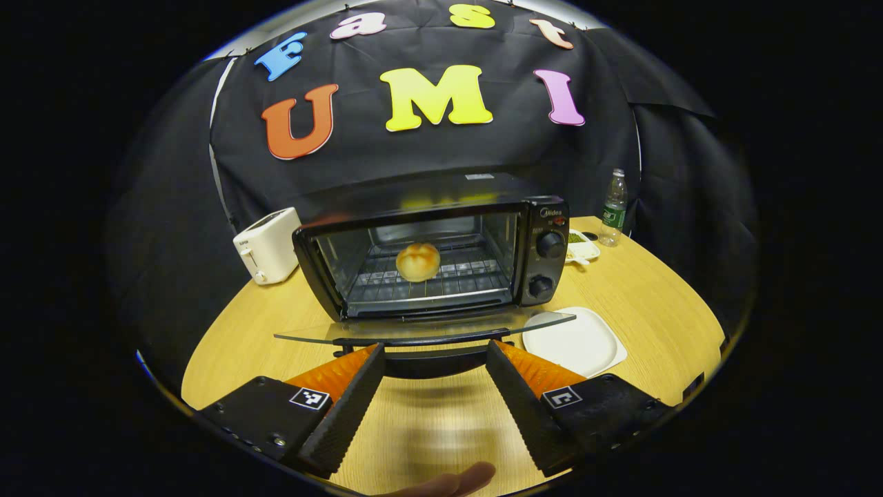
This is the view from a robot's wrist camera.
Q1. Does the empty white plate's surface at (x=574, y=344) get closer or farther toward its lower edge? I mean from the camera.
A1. closer

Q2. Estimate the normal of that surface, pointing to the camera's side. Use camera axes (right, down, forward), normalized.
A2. [-0.14, -0.84, -0.53]

